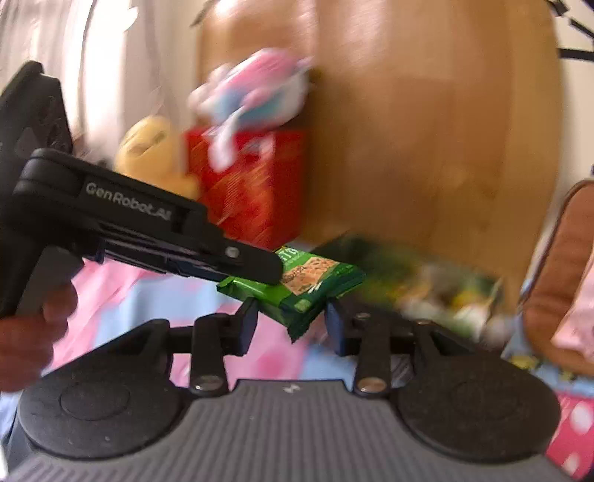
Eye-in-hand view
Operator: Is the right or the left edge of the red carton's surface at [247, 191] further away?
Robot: Left.
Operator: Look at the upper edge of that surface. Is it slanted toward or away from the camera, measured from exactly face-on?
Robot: Toward.
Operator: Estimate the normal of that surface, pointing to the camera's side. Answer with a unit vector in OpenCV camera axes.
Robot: x=-0.48, y=0.34, z=-0.81
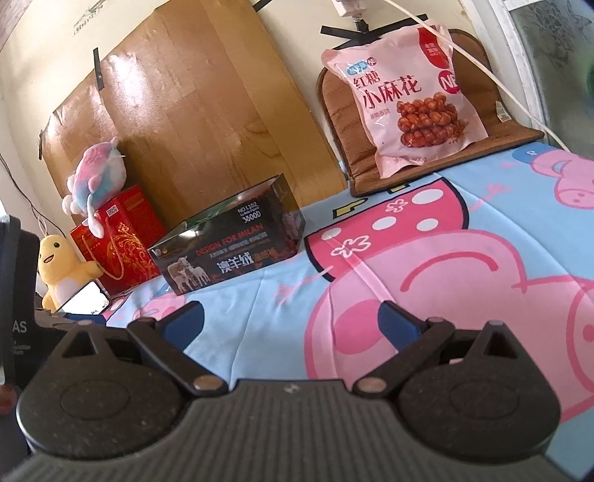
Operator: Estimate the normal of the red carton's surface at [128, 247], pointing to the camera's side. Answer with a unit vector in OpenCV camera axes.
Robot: x=0.00, y=0.41, z=-0.91
